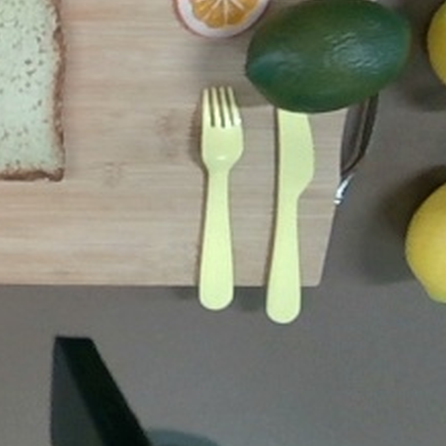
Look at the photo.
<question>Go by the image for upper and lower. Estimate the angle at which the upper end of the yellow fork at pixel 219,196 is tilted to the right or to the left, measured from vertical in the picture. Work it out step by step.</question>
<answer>Ends: upper 224,86; lower 212,309
Result: 3 degrees right</answer>
